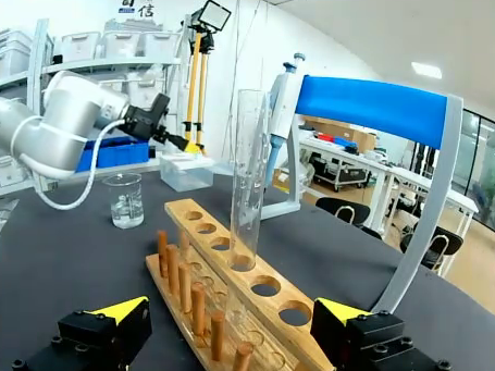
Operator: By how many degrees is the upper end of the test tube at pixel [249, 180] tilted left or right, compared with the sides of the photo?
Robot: right by 5°
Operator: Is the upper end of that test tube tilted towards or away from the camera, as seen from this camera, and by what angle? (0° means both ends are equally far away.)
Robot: towards by 18°
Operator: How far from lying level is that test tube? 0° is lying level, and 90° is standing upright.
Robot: 88°
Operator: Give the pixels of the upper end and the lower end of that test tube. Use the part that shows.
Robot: [255, 90] and [241, 270]
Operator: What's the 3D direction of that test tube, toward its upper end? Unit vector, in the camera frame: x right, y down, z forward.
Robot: x=0.08, y=-0.95, z=-0.29
